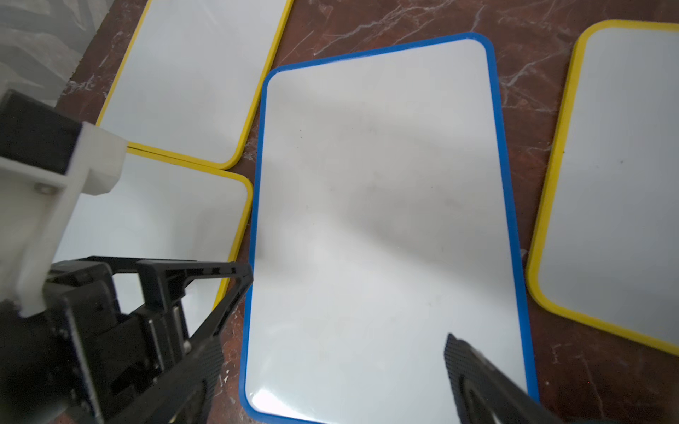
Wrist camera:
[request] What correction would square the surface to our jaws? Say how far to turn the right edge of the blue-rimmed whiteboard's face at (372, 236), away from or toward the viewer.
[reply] Turn it 13° away from the viewer.
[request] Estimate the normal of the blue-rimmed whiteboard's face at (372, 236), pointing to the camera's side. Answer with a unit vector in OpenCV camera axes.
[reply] [-0.19, -0.21, -0.96]
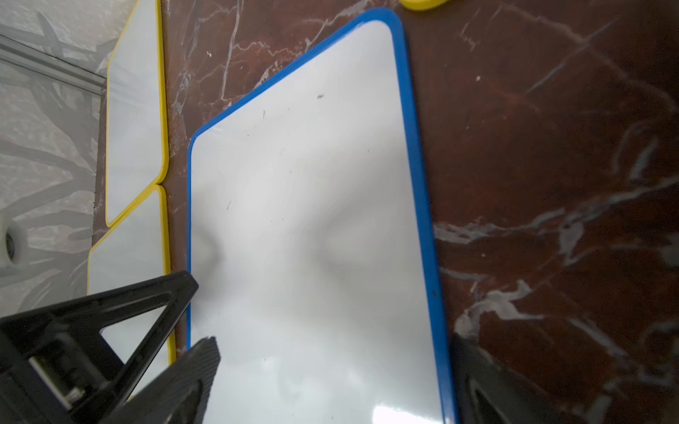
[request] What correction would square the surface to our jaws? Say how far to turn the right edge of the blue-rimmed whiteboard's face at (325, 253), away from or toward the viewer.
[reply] Turn it 34° away from the viewer.
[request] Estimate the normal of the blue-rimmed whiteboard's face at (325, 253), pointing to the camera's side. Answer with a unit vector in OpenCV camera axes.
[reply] [-0.54, -0.08, -0.84]
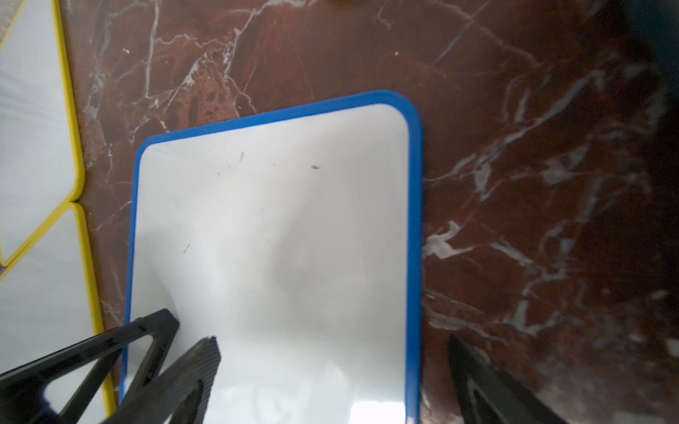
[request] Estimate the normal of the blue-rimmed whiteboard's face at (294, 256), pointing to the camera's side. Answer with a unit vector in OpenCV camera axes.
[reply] [-0.35, -0.05, -0.93]
